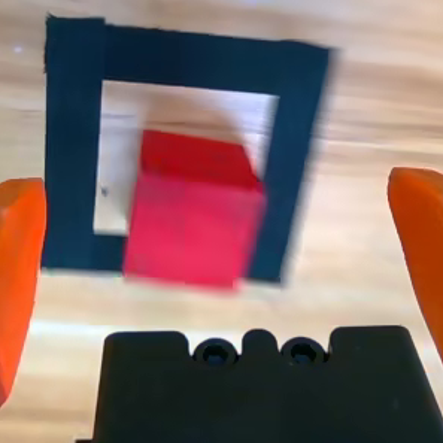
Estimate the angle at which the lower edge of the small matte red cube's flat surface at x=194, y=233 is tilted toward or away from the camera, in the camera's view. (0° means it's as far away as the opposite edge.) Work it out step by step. Normal (right, down, forward): x=0.12, y=0.49, z=-0.86
Result: 31 degrees away
